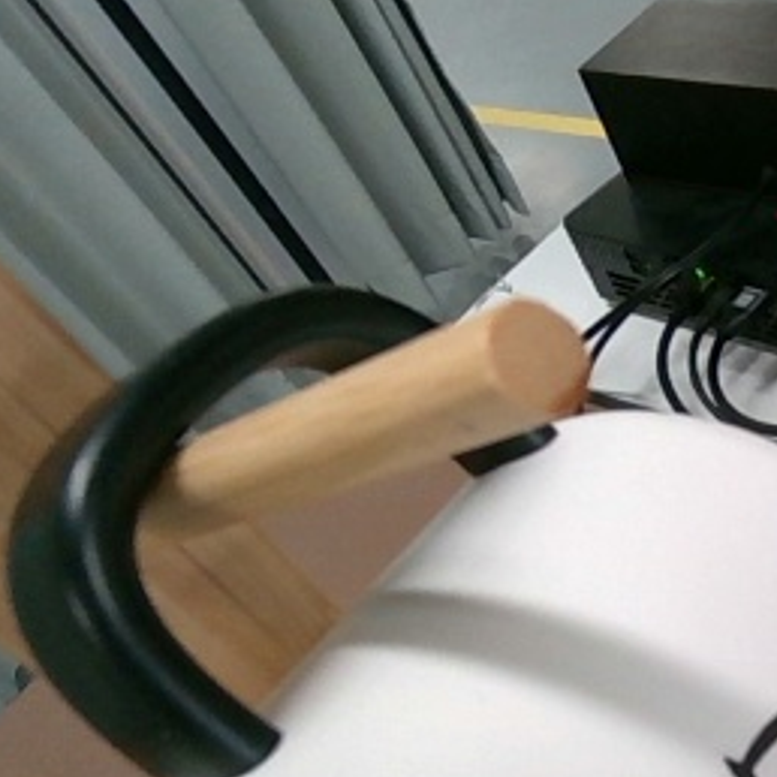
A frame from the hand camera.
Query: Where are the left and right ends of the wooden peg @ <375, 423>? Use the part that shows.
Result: <138, 515> and <583, 341>
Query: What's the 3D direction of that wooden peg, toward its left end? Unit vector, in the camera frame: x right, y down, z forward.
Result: (-0.51, 0.24, 0.83)
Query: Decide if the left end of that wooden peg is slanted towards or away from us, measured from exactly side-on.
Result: Away from us.
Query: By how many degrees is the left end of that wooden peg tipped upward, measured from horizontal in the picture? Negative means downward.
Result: -21
